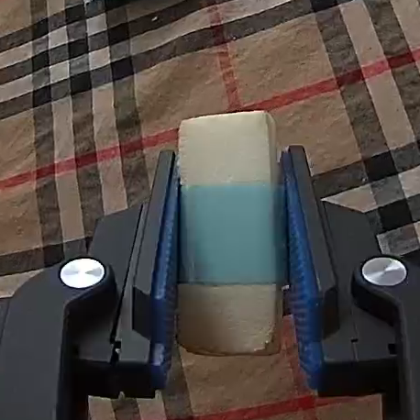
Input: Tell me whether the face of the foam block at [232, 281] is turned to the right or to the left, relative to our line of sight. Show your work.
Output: Normal (right, down, forward): [-0.20, -0.17, -0.96]
Result: Left
